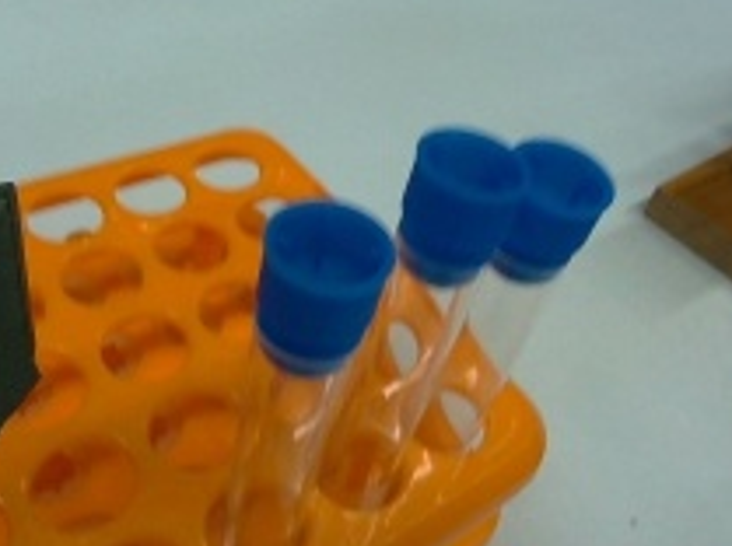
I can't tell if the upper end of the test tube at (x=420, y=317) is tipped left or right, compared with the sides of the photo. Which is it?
Right.
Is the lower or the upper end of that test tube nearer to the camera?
Upper.
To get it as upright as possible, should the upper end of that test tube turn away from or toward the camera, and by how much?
Turn it 1 degree toward the camera.
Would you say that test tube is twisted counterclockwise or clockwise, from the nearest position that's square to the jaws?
Clockwise.
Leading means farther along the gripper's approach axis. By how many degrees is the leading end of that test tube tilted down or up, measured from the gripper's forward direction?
69 degrees down.
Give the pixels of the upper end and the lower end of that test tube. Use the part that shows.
(x=487, y=136) and (x=349, y=507)
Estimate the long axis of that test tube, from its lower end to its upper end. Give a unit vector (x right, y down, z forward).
(0.21, -0.70, -0.69)
